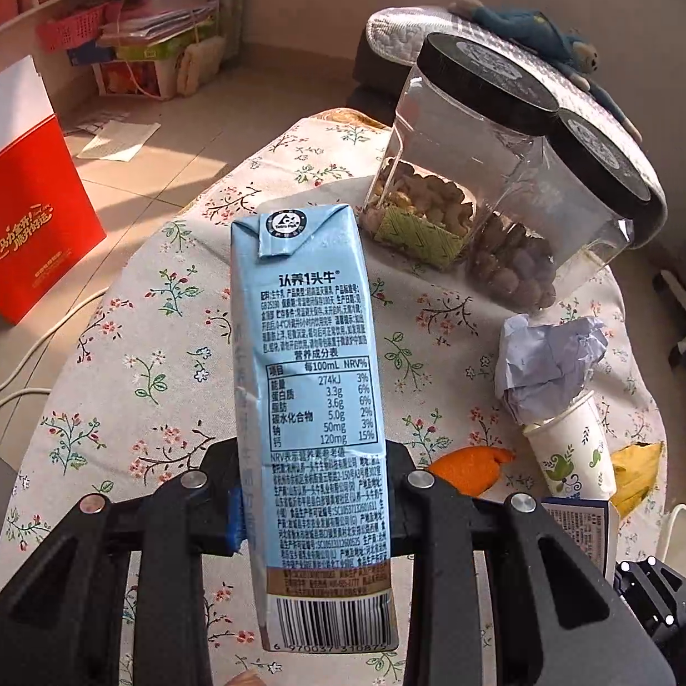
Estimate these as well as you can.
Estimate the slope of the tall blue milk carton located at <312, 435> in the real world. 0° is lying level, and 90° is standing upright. 8°
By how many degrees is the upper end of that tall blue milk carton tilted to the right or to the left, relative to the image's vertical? 5° left
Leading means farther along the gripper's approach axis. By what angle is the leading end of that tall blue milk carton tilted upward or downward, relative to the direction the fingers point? 59° up
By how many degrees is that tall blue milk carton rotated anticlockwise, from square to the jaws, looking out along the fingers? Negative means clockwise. 6
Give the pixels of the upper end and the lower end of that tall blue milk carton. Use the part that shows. <294, 207> and <331, 657>
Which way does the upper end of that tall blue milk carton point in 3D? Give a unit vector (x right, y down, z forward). [-0.11, -0.97, 0.23]
